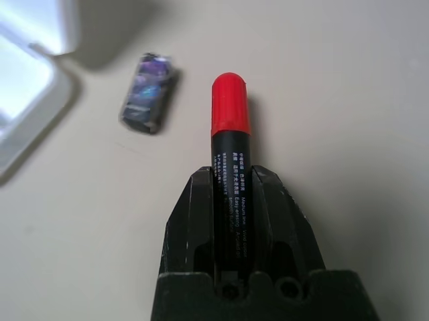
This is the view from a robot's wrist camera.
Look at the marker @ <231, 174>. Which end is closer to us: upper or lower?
Lower

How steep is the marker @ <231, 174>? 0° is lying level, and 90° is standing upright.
3°

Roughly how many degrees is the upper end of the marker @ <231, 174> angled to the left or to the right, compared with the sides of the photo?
Left by 2°

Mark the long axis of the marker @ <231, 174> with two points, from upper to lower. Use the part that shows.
<228, 73> and <234, 279>

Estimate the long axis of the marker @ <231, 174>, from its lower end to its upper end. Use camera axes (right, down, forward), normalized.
[-0.01, -0.95, 0.33]

